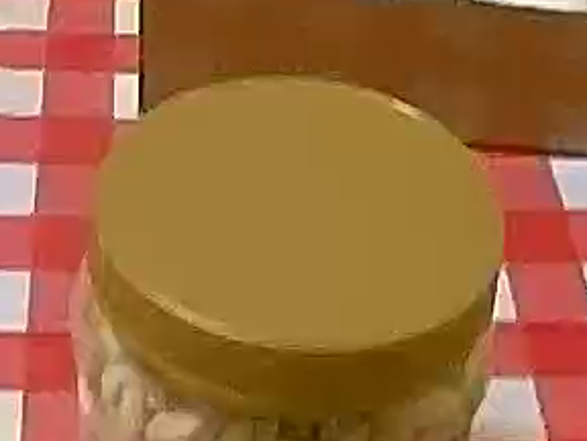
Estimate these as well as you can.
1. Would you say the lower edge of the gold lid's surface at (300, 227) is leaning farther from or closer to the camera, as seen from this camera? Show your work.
Normal (right, down, forward): (0.09, -0.74, -0.67)
Result: closer to the camera
